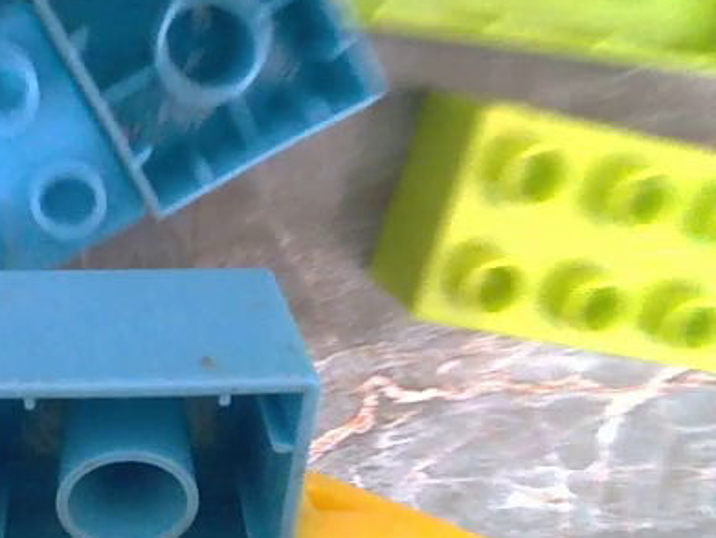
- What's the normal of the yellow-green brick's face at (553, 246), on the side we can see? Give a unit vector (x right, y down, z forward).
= x=0.34, y=0.33, z=-0.88
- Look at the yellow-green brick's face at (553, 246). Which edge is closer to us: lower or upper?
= Upper.
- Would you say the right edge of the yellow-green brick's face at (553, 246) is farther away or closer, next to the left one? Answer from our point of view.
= Farther away.
